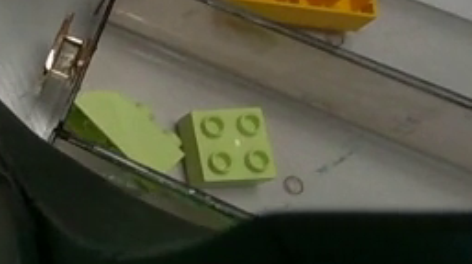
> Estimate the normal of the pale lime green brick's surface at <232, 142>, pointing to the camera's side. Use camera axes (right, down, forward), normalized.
[0.38, -0.22, -0.90]
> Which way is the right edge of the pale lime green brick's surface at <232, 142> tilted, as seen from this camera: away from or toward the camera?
Away from the camera
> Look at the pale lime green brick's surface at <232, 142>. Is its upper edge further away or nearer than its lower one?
Further away
